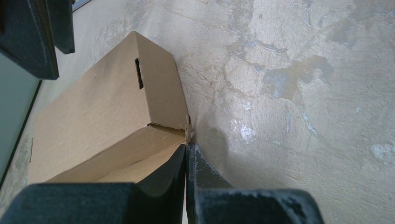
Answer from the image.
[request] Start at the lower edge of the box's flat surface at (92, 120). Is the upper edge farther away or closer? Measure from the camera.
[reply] farther away
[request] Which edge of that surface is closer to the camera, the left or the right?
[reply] the right edge
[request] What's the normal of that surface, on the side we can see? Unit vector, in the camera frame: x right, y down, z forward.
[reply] x=-0.52, y=-0.24, z=-0.82
